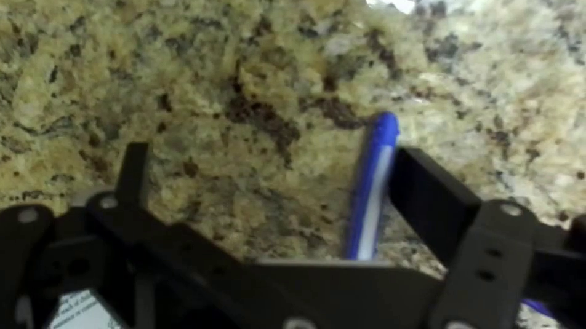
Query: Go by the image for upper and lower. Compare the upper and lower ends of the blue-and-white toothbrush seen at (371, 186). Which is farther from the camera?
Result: the lower end
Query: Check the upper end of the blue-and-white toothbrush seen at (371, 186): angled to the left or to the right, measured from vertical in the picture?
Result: to the right
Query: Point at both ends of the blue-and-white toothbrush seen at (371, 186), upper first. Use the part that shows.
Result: (387, 112) and (355, 262)
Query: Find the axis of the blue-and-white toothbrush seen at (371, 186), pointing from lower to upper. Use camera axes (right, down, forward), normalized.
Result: x=0.15, y=-0.92, z=-0.36
